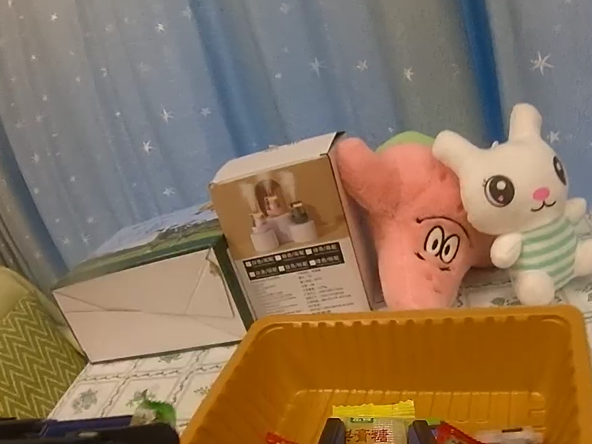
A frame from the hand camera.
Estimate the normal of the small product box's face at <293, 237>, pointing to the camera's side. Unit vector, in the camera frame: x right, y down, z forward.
(-0.22, 0.35, -0.91)

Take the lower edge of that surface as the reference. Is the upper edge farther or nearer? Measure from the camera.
Nearer

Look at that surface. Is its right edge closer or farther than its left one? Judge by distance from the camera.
Closer

